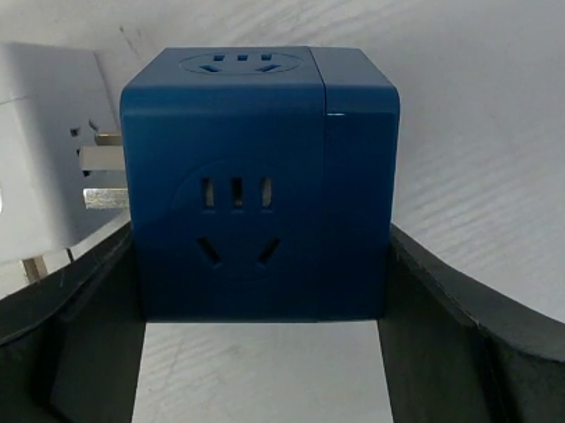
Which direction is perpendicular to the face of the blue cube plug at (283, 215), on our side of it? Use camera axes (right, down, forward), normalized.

(0.01, 0.42, -0.91)

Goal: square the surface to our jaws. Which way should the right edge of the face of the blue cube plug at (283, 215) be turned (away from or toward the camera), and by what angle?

turn it 1 degree away from the camera

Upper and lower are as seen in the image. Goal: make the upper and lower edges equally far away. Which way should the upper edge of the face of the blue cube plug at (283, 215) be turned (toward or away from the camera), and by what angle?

turn it 25 degrees away from the camera

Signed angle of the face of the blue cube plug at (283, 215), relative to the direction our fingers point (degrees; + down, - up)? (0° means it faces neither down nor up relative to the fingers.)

-30

